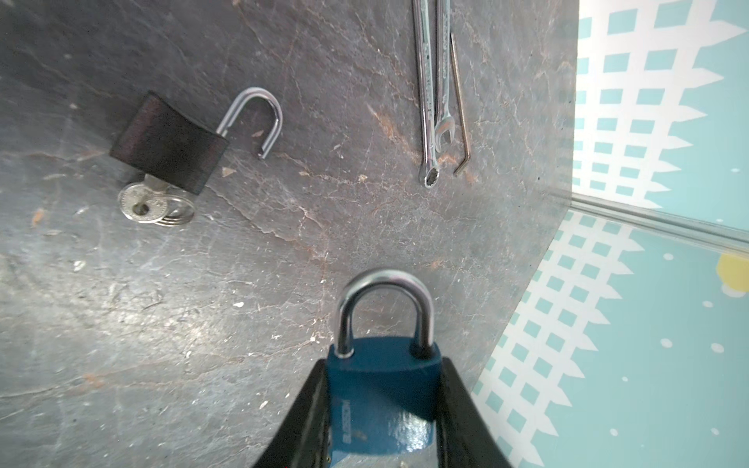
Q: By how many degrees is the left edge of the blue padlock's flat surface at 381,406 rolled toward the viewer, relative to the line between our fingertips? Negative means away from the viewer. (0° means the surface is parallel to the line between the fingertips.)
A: -1
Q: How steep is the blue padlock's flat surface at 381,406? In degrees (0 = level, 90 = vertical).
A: 42°
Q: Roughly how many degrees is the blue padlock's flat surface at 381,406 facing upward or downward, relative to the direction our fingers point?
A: 13° upward
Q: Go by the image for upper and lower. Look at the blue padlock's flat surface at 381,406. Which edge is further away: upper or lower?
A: The lower edge
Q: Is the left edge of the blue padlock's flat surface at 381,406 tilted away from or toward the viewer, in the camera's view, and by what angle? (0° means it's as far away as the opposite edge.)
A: 0°
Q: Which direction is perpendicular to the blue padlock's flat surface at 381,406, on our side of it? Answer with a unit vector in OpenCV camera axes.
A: [-0.02, 0.26, -0.96]
